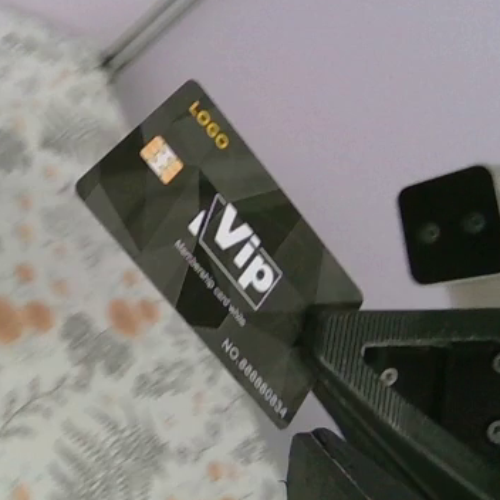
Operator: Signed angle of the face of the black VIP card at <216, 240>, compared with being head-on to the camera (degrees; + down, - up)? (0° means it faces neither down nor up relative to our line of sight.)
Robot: -12
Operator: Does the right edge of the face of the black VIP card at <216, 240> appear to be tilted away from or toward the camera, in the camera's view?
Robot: Away from the camera.
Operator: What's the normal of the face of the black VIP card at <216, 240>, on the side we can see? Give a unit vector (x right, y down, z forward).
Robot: [0.62, -0.16, -0.77]
